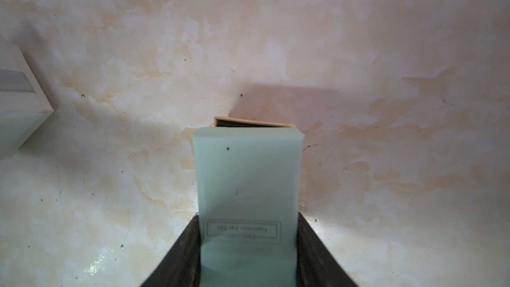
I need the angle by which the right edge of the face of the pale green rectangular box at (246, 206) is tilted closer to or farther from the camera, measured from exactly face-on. closer to the camera by 5 degrees
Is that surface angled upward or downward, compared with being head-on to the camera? downward
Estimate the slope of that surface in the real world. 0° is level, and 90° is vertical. 7 degrees
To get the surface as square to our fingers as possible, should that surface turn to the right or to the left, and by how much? turn it to the right by 4 degrees
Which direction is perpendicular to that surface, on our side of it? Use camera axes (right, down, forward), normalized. x=-0.03, y=0.18, z=-0.98
